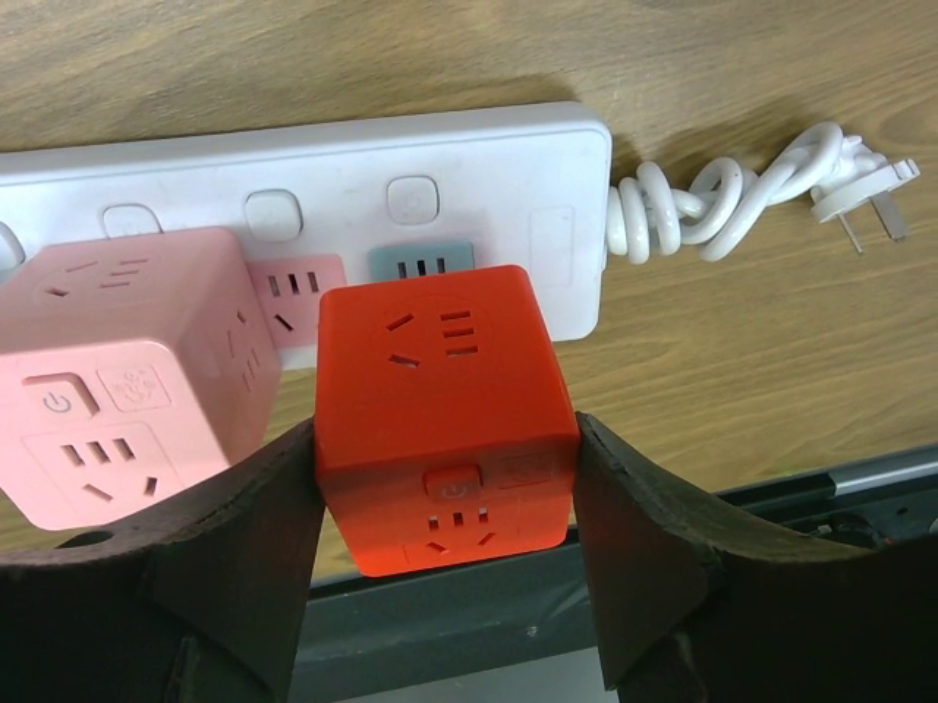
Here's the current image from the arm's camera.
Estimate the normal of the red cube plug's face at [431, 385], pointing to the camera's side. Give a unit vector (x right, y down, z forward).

(-0.03, -0.66, -0.75)

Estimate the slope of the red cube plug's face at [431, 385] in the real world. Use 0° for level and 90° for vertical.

77 degrees

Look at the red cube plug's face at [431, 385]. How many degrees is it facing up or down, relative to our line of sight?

38 degrees up

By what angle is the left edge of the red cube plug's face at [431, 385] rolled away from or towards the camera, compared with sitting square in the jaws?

1 degree away

